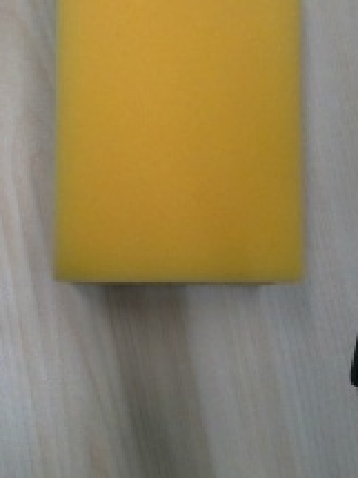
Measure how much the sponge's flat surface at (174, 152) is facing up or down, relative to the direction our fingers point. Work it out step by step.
Normal (right, down, forward): (0.12, -0.08, -0.99)
Fingers: (-0.11, -0.24, 0.96)
Result: 18 degrees up
